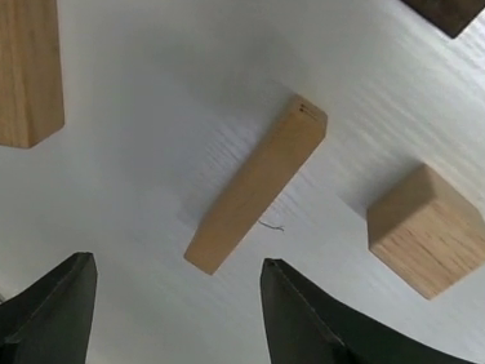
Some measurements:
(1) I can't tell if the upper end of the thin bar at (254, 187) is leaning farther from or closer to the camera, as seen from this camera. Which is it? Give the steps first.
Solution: Ends: upper (315, 105); lower (195, 265)
Axis, lower to upper (right, down, forward): (0.54, -0.74, -0.40)
Result: closer
